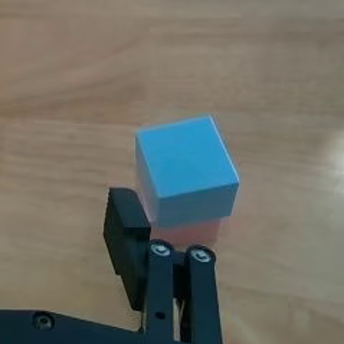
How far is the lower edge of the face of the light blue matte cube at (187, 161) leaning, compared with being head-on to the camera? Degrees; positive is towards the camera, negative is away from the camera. 29
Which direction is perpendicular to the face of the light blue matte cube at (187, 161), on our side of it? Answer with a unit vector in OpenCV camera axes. (0.02, -0.46, -0.89)
